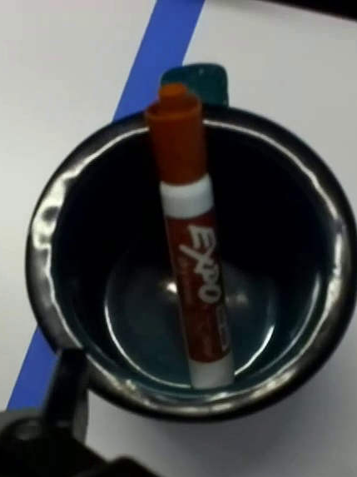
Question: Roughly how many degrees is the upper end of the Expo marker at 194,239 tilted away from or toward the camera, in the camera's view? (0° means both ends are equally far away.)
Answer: 33° toward.

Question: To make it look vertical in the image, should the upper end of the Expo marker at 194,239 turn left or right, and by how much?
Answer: Turn it 8° right.

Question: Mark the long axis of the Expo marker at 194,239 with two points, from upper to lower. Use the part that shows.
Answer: 172,83 and 215,388

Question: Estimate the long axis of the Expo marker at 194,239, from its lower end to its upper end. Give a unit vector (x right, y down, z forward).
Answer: (-0.14, -0.85, -0.51)

